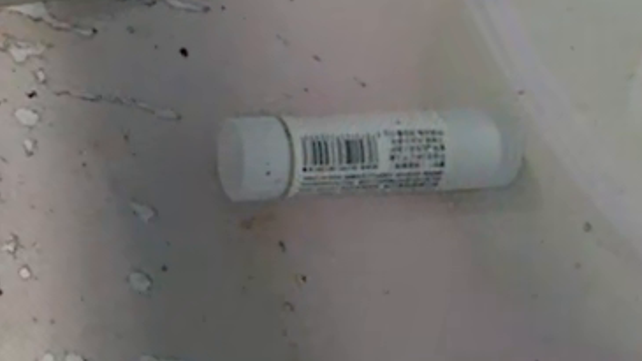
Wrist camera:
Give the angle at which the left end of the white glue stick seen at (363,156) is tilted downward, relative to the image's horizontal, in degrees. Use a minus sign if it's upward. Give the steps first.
Ends: left (216,161); right (521,150)
Result: 2
